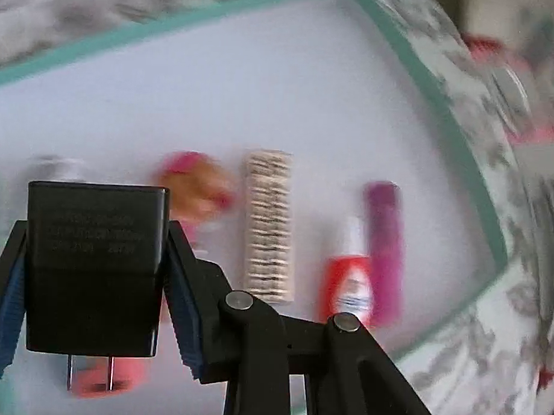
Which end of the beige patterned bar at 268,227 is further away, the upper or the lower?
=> the upper end
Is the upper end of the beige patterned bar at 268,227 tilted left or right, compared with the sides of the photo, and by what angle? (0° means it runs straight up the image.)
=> 1 deg left
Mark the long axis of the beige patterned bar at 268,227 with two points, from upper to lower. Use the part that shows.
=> 263,150 and 267,304
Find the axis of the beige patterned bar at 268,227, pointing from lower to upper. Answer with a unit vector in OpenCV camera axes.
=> [-0.07, -0.96, 0.27]
